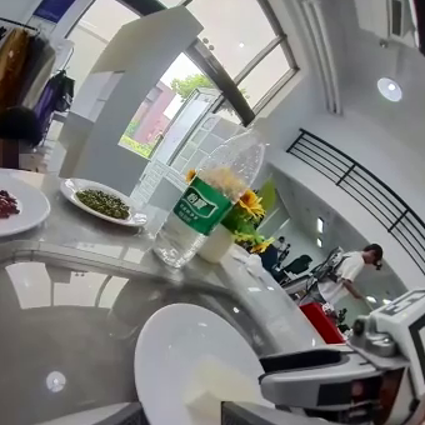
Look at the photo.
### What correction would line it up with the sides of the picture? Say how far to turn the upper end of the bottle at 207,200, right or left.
Turn it 38 deg left

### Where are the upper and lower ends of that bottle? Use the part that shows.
259,135 and 162,261

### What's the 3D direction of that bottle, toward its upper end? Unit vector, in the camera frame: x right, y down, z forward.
(0.62, -0.79, -0.02)

